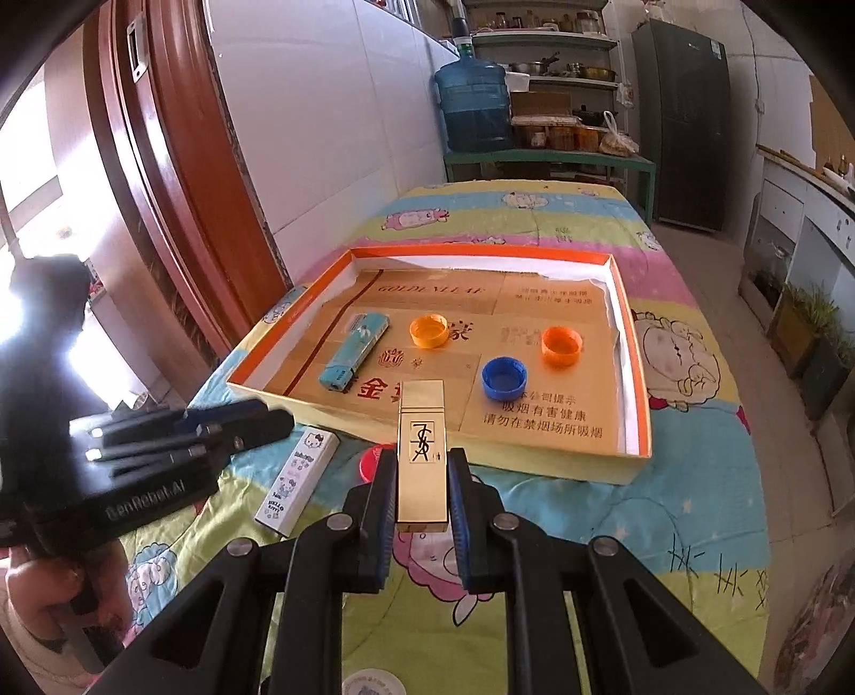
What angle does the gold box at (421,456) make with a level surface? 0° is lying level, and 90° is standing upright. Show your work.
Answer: Ends: lower (424,532); upper (419,380)
Axis, upper to lower (right, down, forward): x=0.04, y=0.70, z=-0.71
Up: x=-0.17, y=-0.75, z=-0.64
Result: 4°
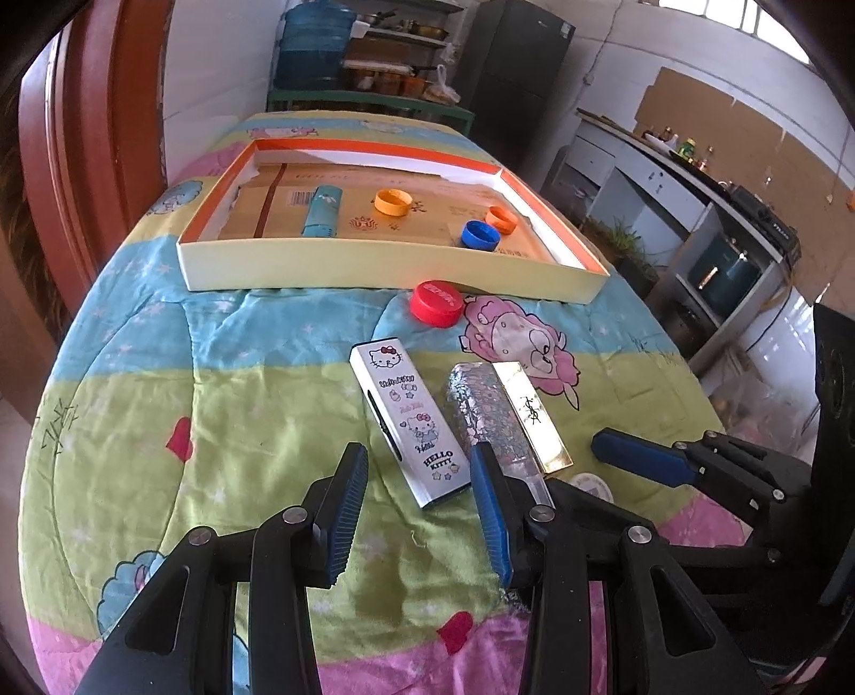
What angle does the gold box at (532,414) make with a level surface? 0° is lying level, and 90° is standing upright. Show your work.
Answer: Ends: upper (503,357); lower (558,472)
Axis, lower to upper (right, down, forward): x=-0.29, y=-0.76, z=0.59
Up: x=0.26, y=-0.65, z=-0.72
Result: 0°
